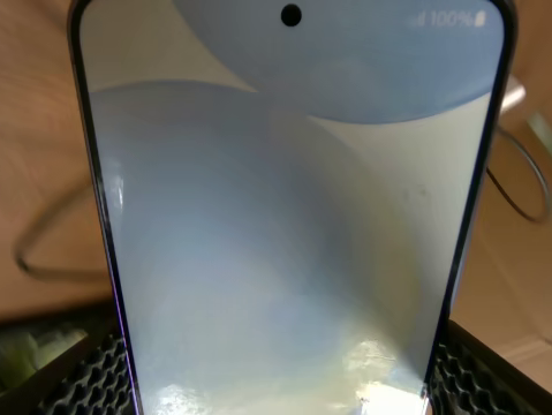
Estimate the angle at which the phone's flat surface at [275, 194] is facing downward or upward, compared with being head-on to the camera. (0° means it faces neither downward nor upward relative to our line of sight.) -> Down by 20°.
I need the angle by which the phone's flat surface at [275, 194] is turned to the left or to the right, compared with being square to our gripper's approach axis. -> Left by 1°.
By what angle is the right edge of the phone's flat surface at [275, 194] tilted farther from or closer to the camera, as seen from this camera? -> 0°.
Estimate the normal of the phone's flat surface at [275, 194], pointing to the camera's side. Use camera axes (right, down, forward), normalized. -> x=0.00, y=0.37, z=-0.93
